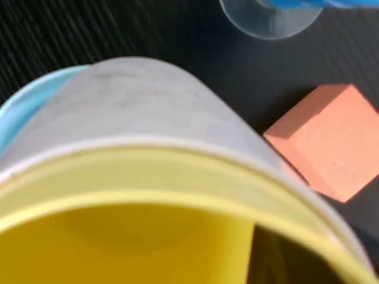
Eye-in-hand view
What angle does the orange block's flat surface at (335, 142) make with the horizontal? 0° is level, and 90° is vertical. 4 degrees
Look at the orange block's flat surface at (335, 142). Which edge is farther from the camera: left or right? the right edge
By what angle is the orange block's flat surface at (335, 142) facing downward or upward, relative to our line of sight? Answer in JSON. {"direction": "down", "degrees": 3}
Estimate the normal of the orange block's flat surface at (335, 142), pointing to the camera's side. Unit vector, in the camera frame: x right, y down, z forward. x=0.17, y=0.05, z=-0.98
